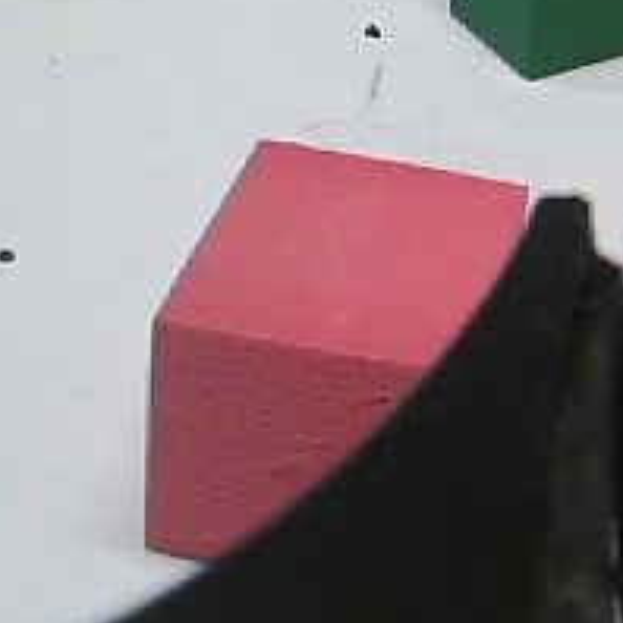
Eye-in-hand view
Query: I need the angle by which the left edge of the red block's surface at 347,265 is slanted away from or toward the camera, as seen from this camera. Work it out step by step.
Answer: Normal (right, down, forward): (0.03, -0.78, -0.63)
Result: toward by 4 degrees
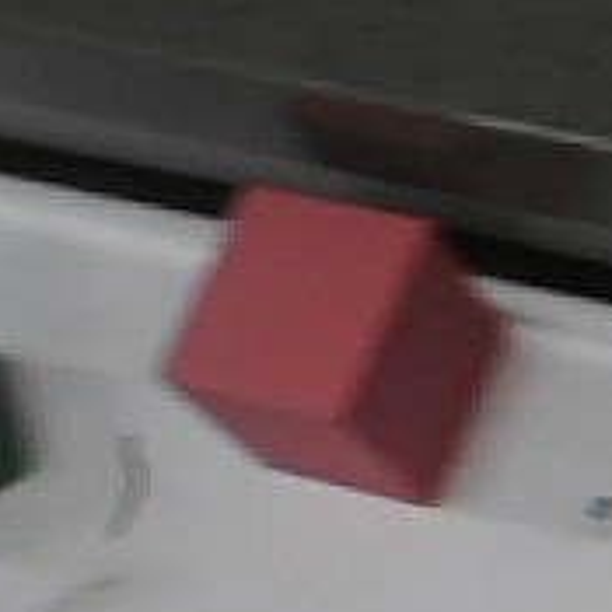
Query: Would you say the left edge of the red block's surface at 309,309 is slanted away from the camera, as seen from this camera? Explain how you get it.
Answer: Normal (right, down, forward): (-0.45, -0.46, -0.77)
Result: yep
